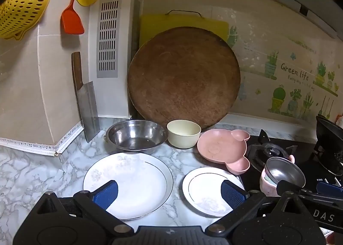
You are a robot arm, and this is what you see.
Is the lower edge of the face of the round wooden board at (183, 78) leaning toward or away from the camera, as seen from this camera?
Away
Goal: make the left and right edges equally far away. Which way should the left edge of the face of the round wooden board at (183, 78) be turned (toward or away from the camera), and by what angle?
Turn it 8° away from the camera
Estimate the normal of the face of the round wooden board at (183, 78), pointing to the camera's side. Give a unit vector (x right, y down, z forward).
(0.06, 0.47, -0.88)
